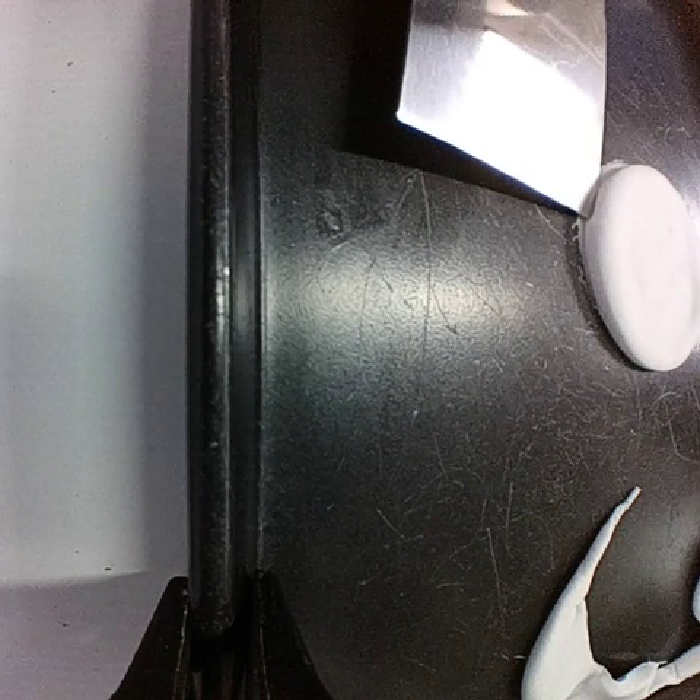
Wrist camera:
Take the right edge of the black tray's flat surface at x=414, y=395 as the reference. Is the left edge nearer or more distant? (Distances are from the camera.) nearer
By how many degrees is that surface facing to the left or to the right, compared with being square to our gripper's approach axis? right by 6 degrees
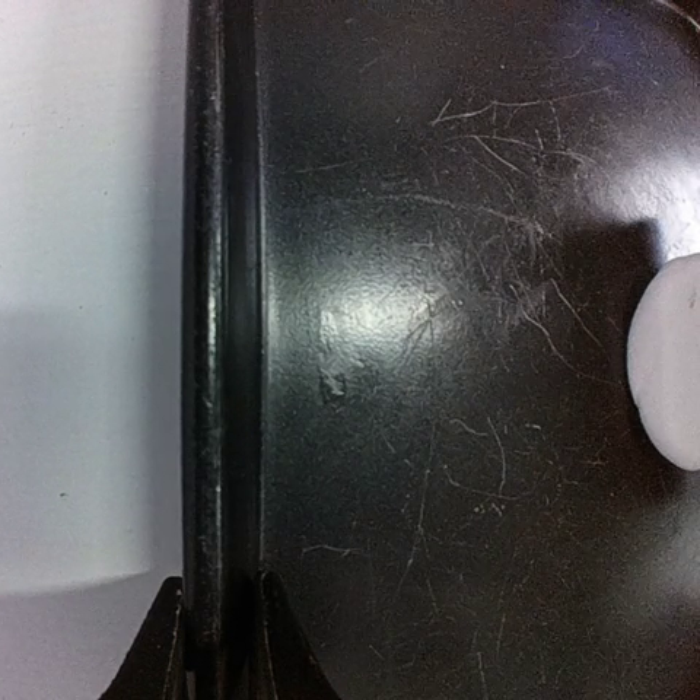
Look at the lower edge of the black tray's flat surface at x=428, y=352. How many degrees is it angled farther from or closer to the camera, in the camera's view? closer by 1 degree
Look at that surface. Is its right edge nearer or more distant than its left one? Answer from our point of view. more distant
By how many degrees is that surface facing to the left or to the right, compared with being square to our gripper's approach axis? left by 1 degree
